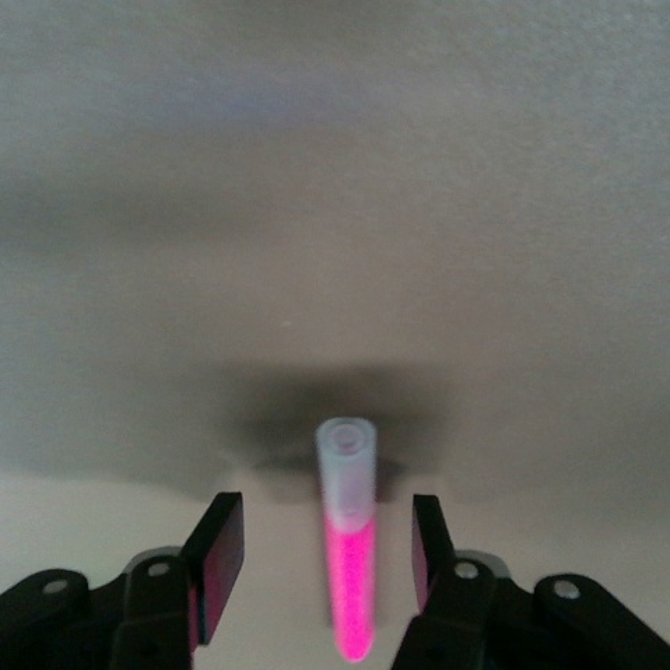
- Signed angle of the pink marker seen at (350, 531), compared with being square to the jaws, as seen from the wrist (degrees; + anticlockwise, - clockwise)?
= 0
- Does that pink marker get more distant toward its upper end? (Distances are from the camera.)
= No
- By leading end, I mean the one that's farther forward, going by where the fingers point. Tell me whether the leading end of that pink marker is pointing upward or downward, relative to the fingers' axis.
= Down
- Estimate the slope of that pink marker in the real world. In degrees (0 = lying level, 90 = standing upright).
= 3 degrees
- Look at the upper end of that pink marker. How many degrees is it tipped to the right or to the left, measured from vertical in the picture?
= 3 degrees left
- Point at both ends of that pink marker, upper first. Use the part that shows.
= (345, 417) and (357, 662)
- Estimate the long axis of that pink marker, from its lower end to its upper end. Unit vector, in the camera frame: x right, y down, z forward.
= x=-0.05, y=-0.82, z=-0.57
